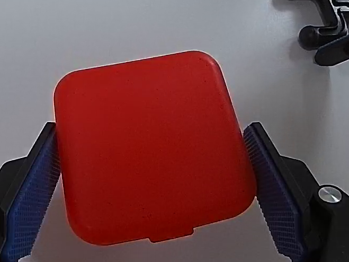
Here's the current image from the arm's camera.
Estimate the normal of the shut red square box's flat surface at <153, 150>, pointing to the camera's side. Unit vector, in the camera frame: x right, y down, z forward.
(0.10, -0.27, -0.96)

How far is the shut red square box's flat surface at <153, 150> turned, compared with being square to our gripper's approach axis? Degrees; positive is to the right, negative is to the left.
2

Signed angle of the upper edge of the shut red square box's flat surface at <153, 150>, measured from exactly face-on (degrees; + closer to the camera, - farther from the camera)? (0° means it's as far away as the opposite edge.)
-12

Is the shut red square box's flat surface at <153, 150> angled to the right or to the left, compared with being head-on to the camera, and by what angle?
To the right by 2 degrees

